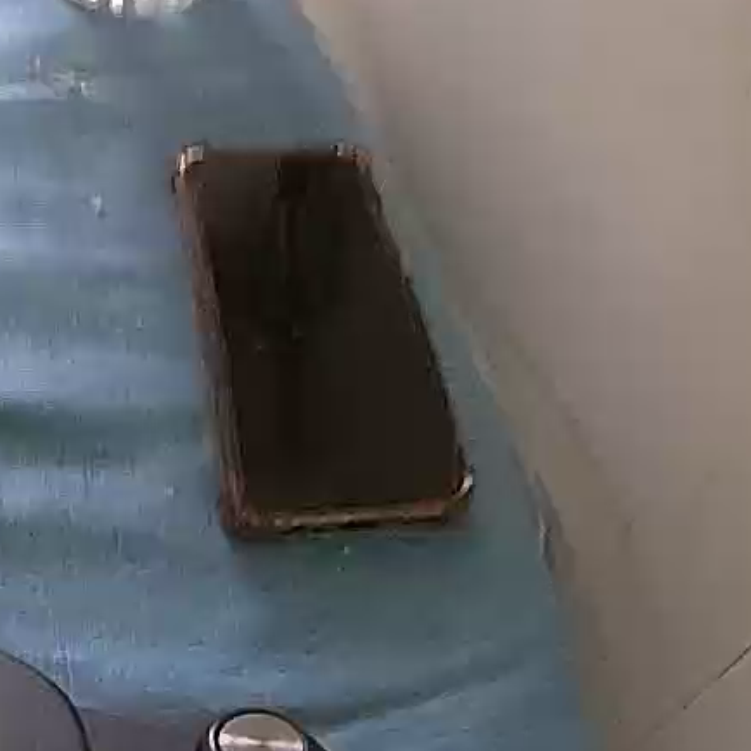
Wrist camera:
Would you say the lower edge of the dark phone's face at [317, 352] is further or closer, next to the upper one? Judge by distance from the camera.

closer

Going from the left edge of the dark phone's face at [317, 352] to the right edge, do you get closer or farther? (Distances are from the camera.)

farther

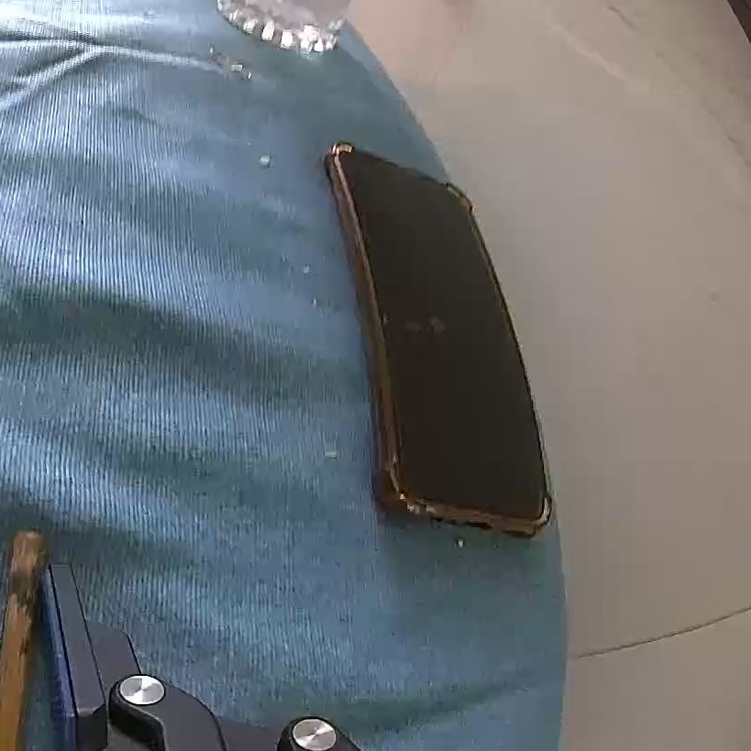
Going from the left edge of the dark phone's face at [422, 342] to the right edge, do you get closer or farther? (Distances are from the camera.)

farther

